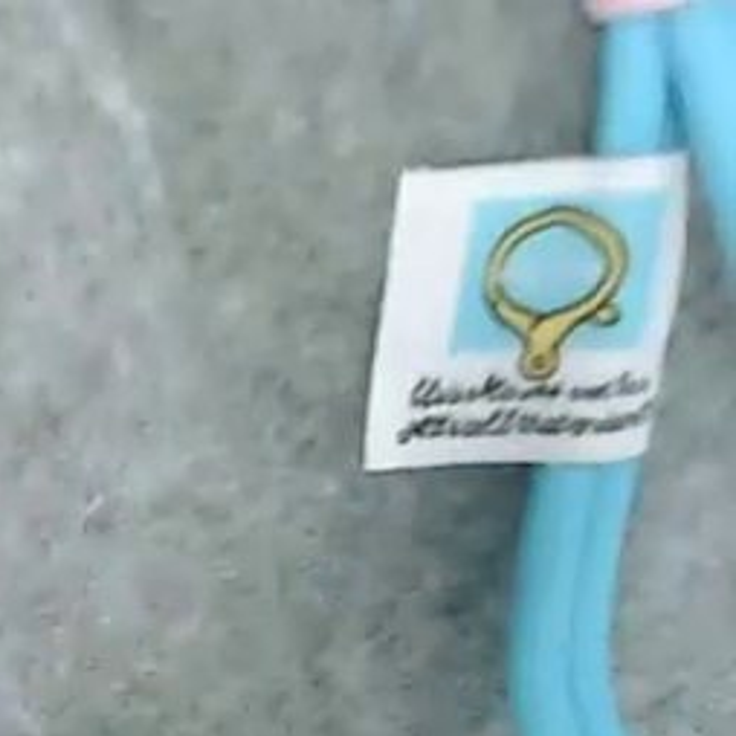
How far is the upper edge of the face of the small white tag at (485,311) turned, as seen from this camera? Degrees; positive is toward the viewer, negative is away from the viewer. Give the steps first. Normal (right, down, forward): x=0.39, y=0.19, z=-0.90
Result: 11
